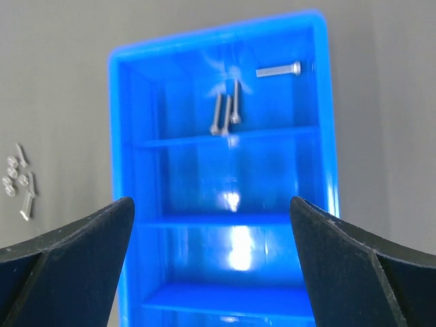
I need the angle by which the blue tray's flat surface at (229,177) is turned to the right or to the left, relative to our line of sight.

left by 12 degrees

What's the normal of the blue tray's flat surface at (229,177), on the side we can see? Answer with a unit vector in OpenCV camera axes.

x=-0.25, y=-0.02, z=-0.97

